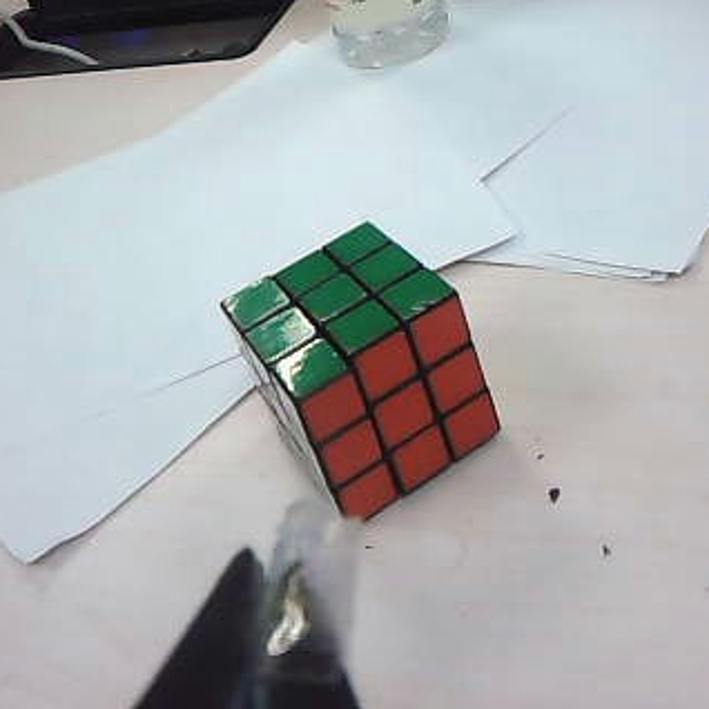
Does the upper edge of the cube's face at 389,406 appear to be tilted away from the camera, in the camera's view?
No.
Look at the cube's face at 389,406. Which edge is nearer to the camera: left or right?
The left edge.
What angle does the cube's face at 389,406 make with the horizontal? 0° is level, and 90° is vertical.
87°.
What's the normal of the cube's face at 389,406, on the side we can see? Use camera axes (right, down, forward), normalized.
x=0.43, y=0.48, z=-0.76
